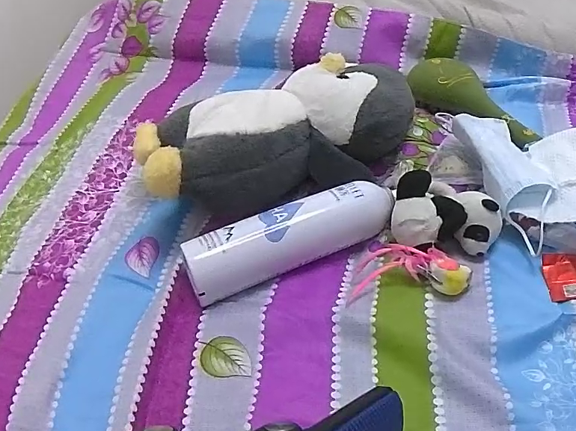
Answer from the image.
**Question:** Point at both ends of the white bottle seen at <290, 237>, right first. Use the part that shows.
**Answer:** <393, 197> and <190, 280>

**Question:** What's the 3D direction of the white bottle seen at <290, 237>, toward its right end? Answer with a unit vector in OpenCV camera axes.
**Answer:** (0.90, -0.32, 0.28)

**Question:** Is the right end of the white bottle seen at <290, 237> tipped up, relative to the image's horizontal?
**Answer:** Yep.

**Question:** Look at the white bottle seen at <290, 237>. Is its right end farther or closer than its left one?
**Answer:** Farther.

